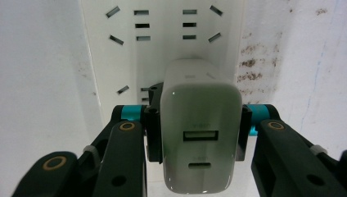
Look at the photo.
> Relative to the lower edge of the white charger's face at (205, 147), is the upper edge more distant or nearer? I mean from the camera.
Nearer
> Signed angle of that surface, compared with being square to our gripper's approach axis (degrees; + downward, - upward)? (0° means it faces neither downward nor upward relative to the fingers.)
2
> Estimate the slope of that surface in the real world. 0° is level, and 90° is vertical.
5 degrees
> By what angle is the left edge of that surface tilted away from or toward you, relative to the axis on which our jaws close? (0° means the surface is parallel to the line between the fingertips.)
1 degree toward
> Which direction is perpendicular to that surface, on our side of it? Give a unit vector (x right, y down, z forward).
[0.03, 0.34, -0.94]
